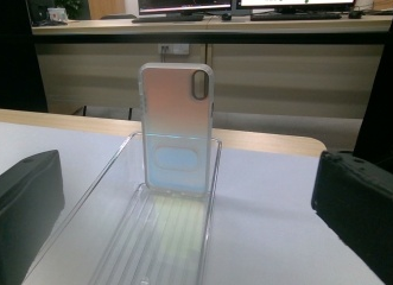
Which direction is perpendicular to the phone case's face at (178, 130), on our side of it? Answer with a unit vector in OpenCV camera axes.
(-0.11, 0.47, -0.87)

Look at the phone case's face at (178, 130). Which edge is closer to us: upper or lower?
Upper.

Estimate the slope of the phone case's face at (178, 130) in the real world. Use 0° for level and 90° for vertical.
88 degrees.

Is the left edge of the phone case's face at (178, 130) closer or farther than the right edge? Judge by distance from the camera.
Farther.

